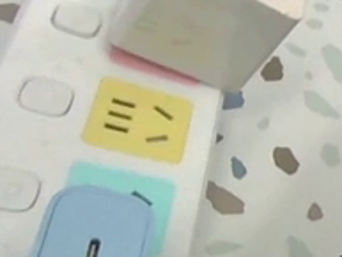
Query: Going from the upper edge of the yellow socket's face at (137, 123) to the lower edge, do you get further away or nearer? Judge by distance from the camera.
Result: nearer
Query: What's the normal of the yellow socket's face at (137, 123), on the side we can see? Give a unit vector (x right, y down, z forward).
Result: x=0.25, y=-0.56, z=-0.79
